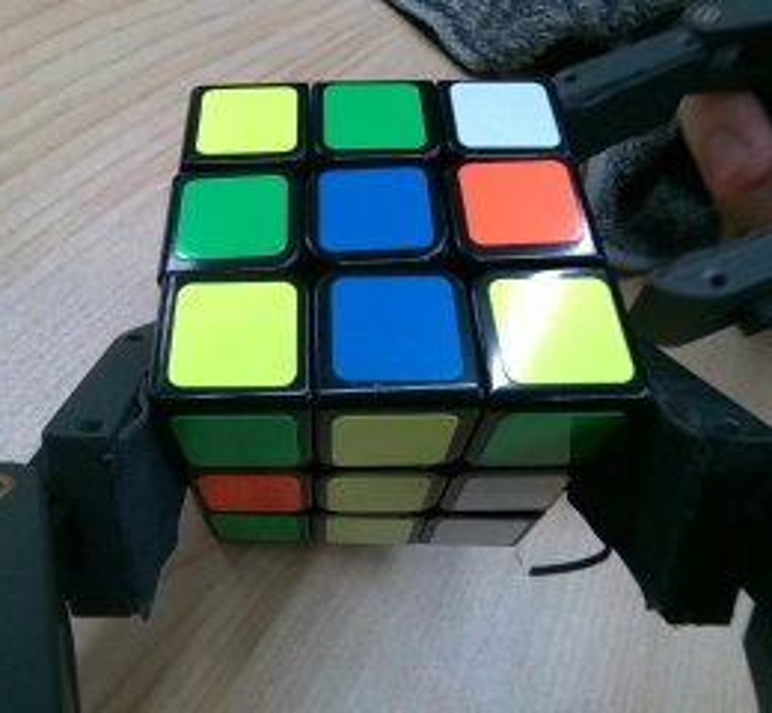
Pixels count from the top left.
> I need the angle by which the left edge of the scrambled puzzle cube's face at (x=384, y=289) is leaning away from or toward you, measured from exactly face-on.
5° toward me
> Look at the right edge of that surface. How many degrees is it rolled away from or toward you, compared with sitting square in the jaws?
2° toward me
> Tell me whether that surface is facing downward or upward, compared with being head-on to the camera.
Upward
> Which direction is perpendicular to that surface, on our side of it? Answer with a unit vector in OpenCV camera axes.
[0.07, -0.50, -0.86]
